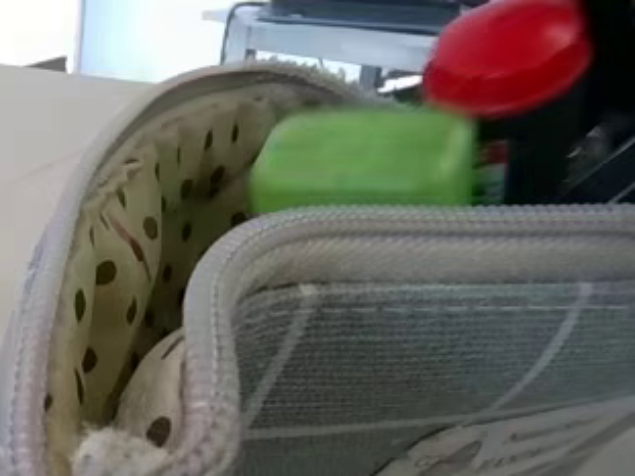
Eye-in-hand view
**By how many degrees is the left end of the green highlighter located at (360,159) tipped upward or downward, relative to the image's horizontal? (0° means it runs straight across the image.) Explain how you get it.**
Ends: left (251,164); right (480,153)
Result: 3 deg down

